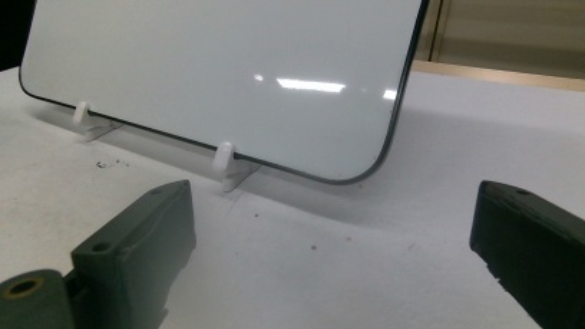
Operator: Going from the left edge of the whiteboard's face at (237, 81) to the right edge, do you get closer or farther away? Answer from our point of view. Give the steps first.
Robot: Normal (right, down, forward): [-0.41, -0.08, -0.91]
Result: closer
